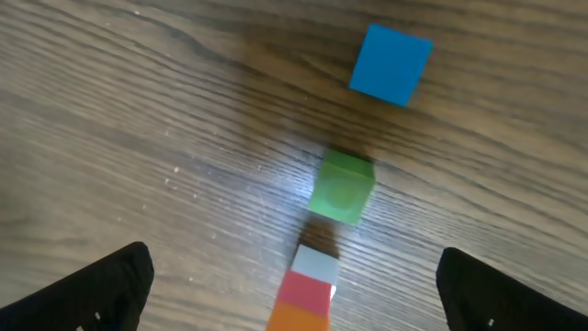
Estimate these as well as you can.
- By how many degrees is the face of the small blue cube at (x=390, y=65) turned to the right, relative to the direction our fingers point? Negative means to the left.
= -8
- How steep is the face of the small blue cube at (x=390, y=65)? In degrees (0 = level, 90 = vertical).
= 5°.
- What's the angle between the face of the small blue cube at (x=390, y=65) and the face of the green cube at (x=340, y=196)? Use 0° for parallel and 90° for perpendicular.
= 5°.
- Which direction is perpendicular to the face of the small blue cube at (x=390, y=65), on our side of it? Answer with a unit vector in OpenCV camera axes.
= (-0.15, 0.20, -0.97)
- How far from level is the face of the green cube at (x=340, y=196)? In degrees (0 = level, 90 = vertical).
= 0°.
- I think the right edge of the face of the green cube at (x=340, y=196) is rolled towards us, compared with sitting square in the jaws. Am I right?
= Yes.
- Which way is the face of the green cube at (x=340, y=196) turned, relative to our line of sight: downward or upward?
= Down.
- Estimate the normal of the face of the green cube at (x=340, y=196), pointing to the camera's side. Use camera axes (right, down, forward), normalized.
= (-0.18, 0.28, -0.94)
